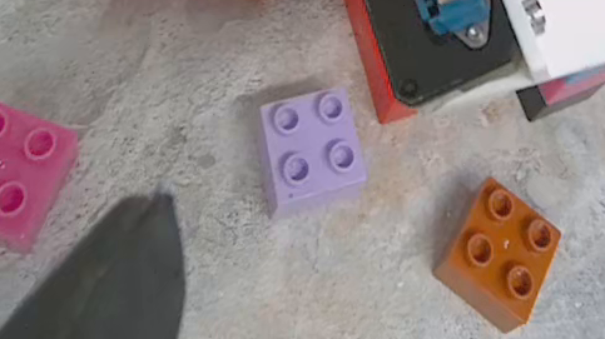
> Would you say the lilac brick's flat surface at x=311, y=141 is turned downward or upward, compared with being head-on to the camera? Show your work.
Normal (right, down, forward): [0.11, -0.26, -0.96]
Result: upward
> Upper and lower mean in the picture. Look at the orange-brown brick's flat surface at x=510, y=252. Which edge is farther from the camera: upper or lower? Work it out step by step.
Normal (right, down, forward): [0.07, -0.27, -0.96]
Result: the upper edge
